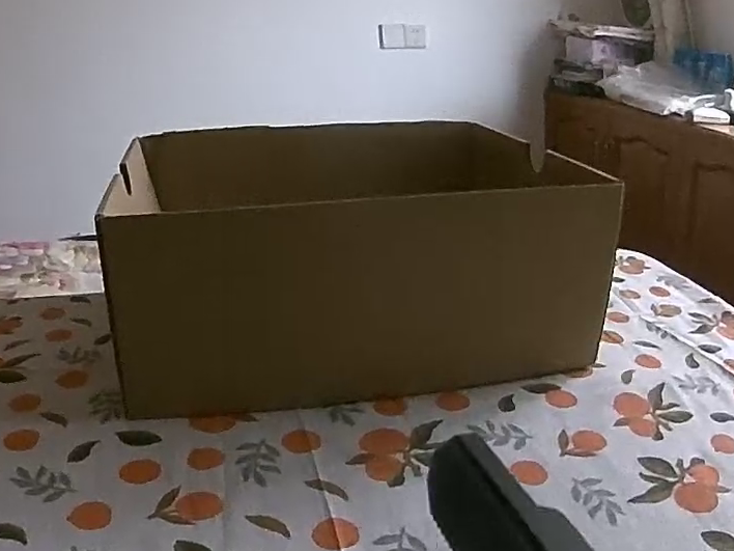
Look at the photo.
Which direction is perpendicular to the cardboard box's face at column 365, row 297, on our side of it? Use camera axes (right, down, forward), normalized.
(0.27, 0.40, -0.87)
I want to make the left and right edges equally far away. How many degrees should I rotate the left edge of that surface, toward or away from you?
turn it 17° away from me
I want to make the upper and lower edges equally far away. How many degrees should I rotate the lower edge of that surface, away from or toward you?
turn it 27° toward me
